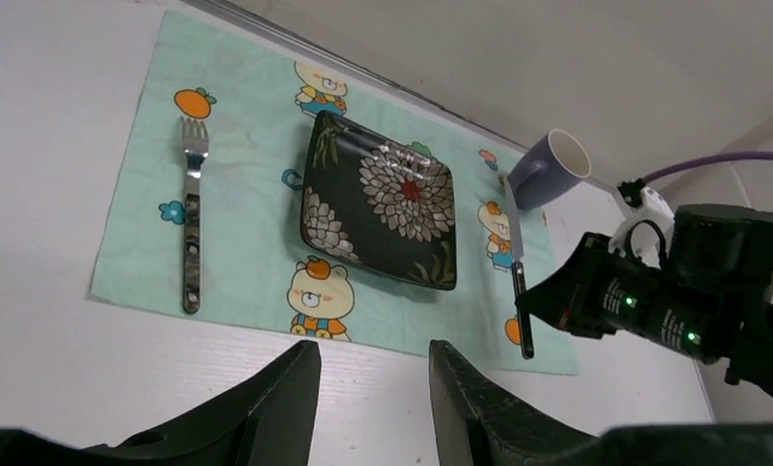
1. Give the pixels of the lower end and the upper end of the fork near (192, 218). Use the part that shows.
(190, 313) and (195, 119)
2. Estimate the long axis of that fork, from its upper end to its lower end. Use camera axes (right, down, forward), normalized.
(0.12, 0.88, -0.46)
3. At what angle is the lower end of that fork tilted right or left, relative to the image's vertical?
Left by 1°
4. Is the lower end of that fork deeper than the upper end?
No
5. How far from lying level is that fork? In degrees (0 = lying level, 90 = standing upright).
2°
